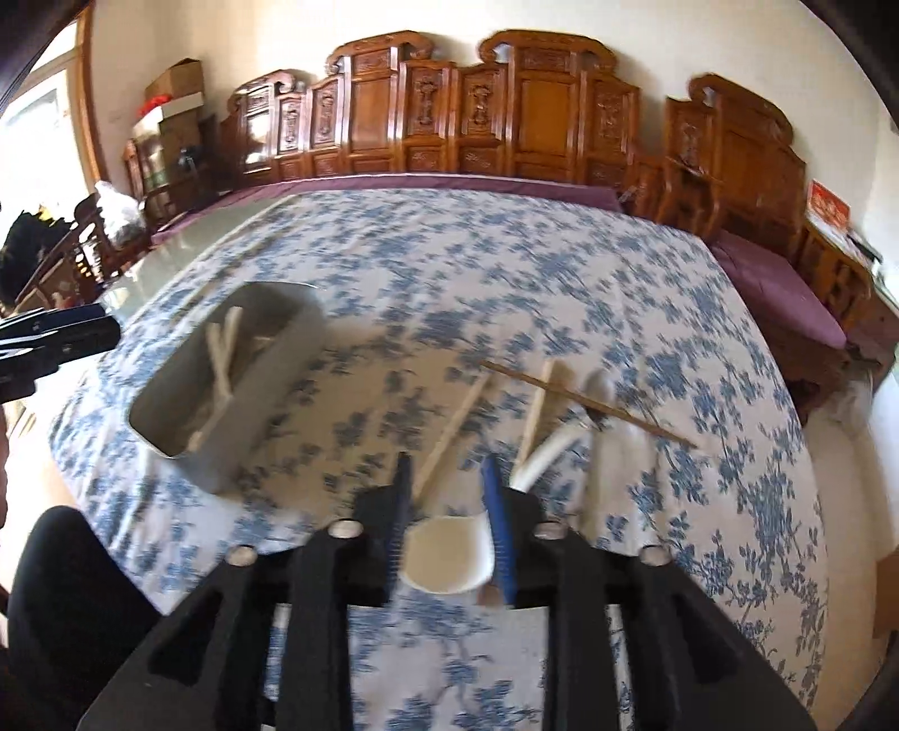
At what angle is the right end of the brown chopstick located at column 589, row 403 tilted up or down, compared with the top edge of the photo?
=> 22 degrees down
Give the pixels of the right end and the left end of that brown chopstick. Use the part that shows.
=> column 696, row 446 and column 480, row 361
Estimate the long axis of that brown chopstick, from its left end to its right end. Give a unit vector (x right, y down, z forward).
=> x=0.88, y=0.34, z=-0.33
